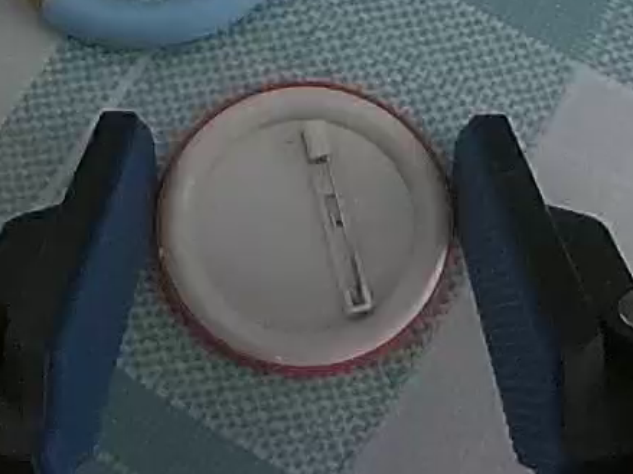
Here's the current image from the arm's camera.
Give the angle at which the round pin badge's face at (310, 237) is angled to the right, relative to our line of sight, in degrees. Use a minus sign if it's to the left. 2
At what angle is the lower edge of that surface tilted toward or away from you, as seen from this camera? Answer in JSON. {"direction": "toward", "degrees": 5}
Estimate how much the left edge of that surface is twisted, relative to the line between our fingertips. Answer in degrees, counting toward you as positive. 2
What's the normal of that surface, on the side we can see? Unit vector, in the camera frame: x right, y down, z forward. [0.04, -0.09, -1.00]
